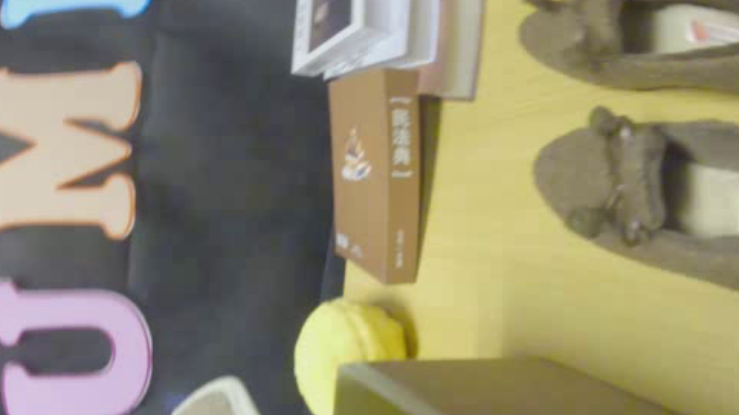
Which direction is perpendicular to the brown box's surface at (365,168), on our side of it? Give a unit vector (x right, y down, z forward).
x=-0.92, y=0.03, z=-0.38

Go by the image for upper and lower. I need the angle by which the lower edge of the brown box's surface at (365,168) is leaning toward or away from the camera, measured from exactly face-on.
Away by 1°

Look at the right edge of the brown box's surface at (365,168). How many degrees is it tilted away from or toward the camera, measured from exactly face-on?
Toward by 68°

